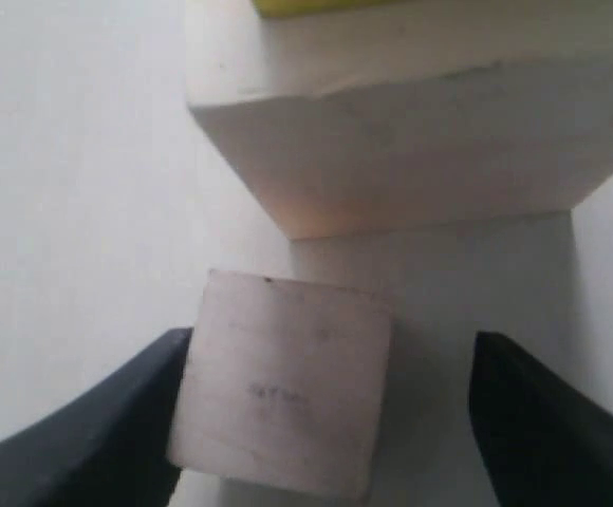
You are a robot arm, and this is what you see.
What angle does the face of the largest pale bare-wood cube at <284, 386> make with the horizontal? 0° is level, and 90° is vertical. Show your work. Normal (right, down, forward): (-0.13, -0.25, -0.96)
Up: (-0.15, -0.22, -0.96)
Result: 2°
